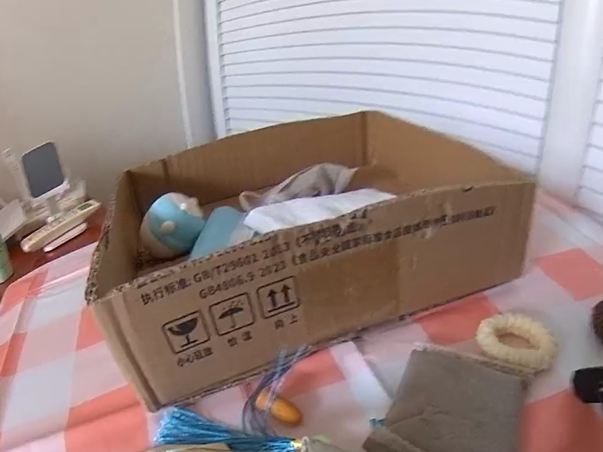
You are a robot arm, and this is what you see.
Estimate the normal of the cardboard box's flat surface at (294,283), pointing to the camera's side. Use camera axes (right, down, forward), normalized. [0.32, 0.38, -0.87]
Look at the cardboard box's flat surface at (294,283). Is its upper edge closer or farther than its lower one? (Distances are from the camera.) closer
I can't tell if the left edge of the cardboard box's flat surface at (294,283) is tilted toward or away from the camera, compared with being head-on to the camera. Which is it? toward the camera
